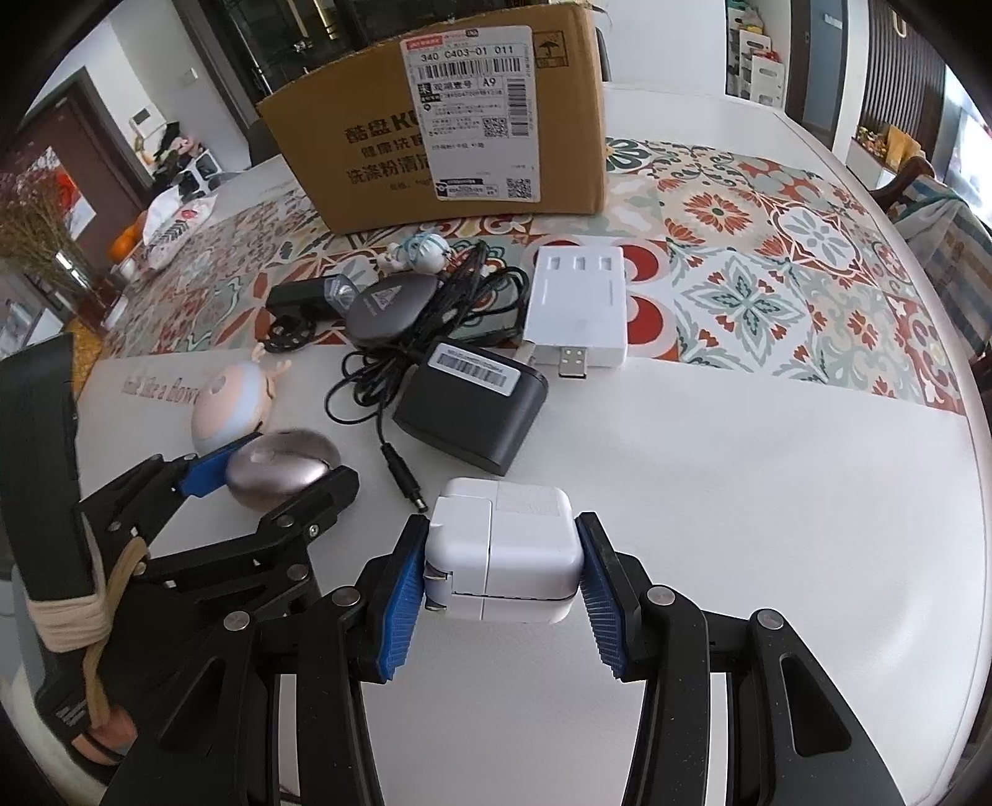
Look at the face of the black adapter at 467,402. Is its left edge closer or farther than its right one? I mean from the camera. farther
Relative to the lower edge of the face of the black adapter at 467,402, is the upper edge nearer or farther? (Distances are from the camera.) farther
